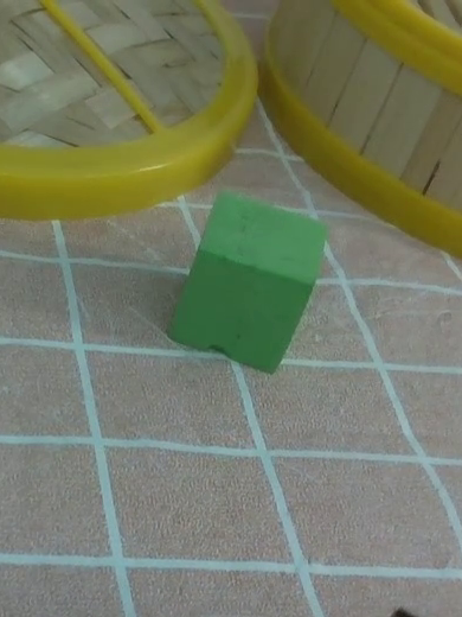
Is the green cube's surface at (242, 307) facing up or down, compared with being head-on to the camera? down
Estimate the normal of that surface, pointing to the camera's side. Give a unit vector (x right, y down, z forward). x=-0.14, y=0.55, z=-0.82
